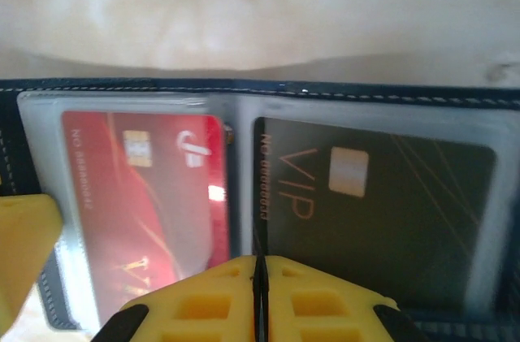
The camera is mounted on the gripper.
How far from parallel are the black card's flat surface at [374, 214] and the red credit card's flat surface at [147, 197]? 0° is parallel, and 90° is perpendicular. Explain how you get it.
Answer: Normal (right, down, forward): [-0.22, 0.31, -0.92]
Other normal: [-0.26, 0.33, -0.91]
Result: 3 deg
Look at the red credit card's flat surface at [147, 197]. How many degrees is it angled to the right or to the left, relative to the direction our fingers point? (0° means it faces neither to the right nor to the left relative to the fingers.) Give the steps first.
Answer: Normal (right, down, forward): [-0.26, 0.33, -0.91]
Fingers: [0.00, -0.49, 0.87]
Result: 15 deg left
